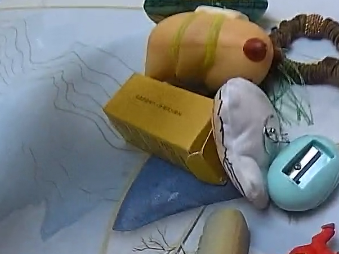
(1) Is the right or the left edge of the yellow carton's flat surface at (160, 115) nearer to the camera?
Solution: The right edge.
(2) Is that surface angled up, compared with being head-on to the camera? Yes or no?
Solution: Yes.
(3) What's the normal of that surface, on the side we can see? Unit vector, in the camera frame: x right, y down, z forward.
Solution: (-0.43, -0.52, -0.74)
